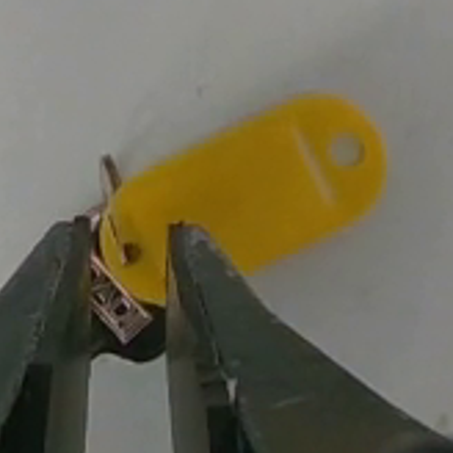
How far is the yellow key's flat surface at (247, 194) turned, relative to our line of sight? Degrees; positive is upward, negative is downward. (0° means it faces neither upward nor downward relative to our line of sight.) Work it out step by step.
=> Normal (right, down, forward): x=0.12, y=-0.07, z=-0.99
Result: 6
